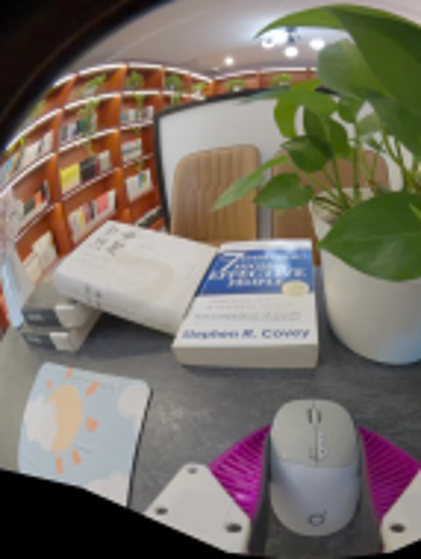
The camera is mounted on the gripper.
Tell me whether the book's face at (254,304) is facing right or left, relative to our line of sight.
Left.

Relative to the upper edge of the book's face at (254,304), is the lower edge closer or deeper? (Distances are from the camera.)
Closer.

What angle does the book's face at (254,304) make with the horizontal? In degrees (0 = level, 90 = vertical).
1 degree.

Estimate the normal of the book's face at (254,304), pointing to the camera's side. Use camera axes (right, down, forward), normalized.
x=-0.22, y=-0.83, z=-0.52

